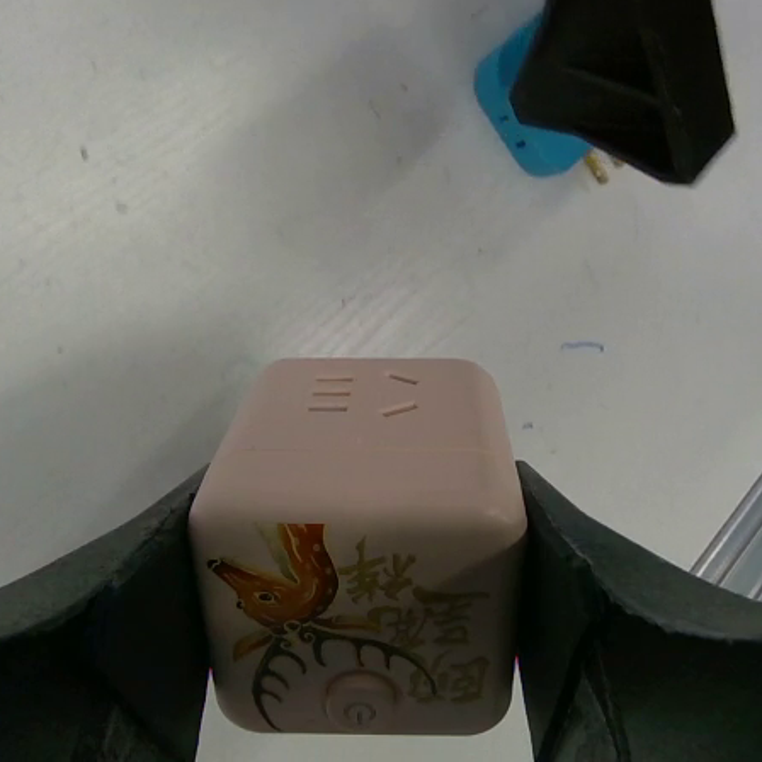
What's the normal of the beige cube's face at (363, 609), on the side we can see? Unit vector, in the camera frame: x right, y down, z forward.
[-0.06, 0.42, -0.91]
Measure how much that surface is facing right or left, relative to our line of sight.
6° left
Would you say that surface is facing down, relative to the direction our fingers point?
no
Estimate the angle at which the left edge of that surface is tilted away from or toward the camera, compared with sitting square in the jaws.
2° away from the camera
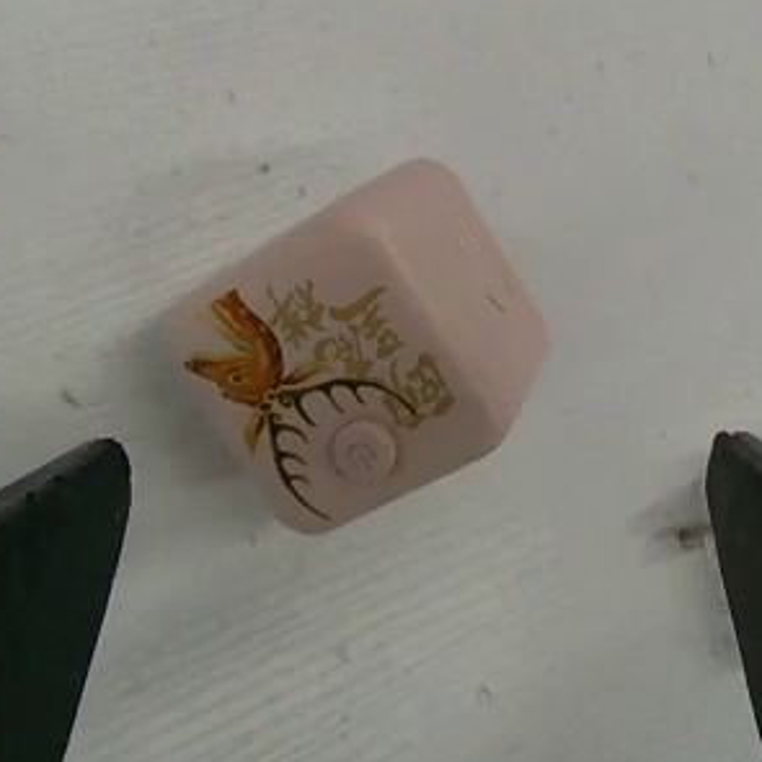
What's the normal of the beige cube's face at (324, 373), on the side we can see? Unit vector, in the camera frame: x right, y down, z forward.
[-0.31, 0.35, -0.88]
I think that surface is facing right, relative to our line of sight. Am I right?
no
